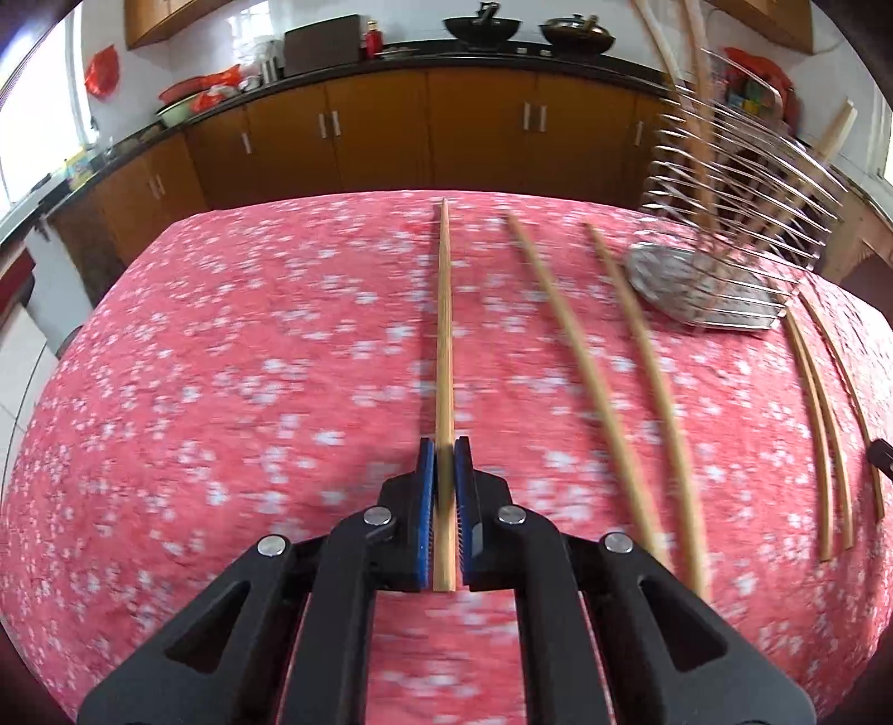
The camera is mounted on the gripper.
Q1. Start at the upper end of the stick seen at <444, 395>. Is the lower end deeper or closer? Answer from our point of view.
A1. Closer.

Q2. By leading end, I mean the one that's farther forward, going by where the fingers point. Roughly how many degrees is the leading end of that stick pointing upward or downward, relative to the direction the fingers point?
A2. Up by 36°.

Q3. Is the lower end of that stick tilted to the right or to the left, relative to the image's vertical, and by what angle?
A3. 0°.

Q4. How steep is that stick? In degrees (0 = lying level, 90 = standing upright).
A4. 0°.

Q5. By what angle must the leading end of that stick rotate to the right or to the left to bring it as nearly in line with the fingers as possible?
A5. 0°.

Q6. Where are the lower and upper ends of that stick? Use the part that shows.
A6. <445, 591> and <444, 198>

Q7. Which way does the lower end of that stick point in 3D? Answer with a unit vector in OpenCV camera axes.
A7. (0.01, 0.78, -0.63)

